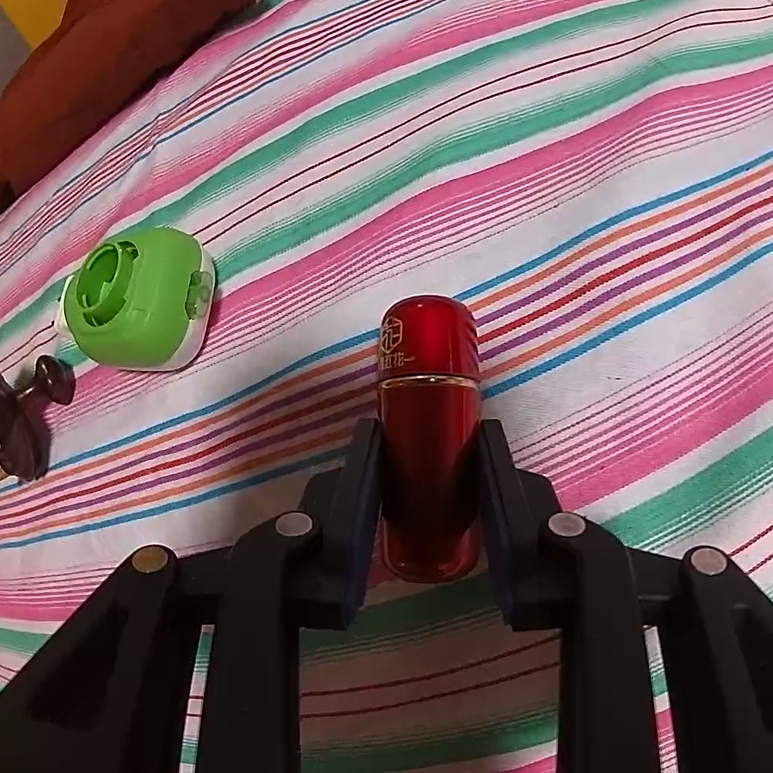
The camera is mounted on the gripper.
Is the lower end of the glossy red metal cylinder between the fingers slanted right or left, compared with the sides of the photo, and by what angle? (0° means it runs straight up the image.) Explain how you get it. Ends: lower column 425, row 582; upper column 430, row 296
Result: 1° left
